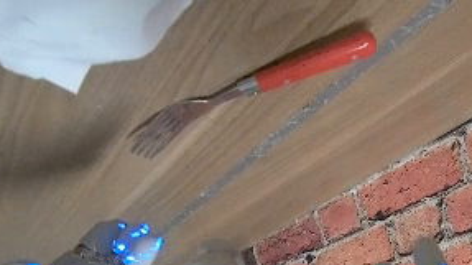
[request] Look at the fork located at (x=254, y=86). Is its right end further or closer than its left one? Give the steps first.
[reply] Ends: right (x=375, y=38); left (x=123, y=137)
Axis, left to right (right, down, forward): x=0.84, y=-0.34, z=-0.44
Result: closer
